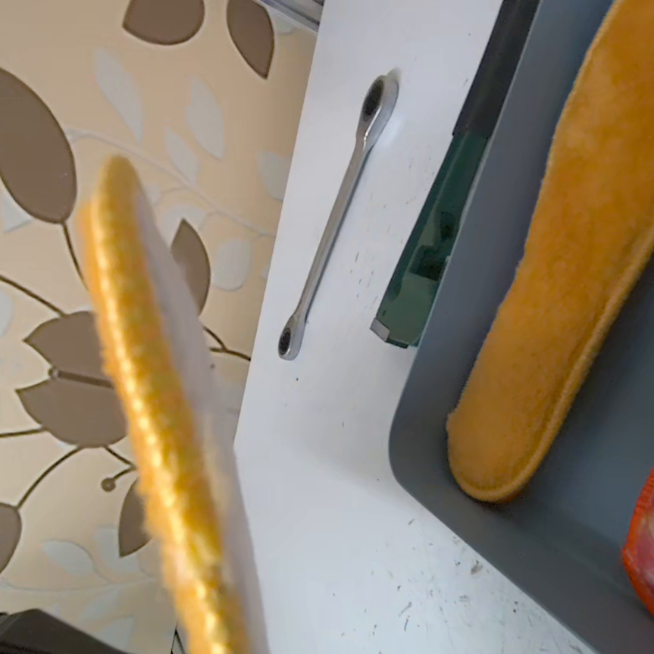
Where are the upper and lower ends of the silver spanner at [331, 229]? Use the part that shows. [390, 72] and [284, 358]
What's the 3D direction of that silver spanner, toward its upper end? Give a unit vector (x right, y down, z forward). [0.38, -0.89, -0.25]
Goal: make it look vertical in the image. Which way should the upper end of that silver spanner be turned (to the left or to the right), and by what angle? Turn it left by 20 deg.
